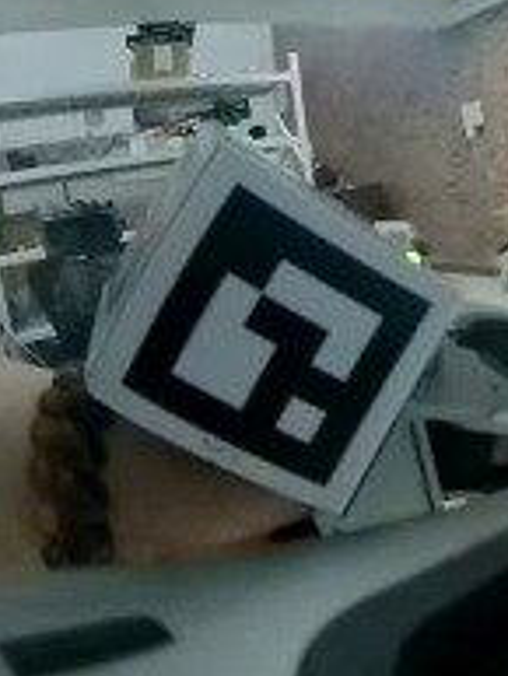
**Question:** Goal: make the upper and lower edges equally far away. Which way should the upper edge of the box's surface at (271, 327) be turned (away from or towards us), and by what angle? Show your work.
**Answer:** Normal (right, down, forward): [-0.19, 0.32, -0.93]
Result: Turn it 18 deg away from us

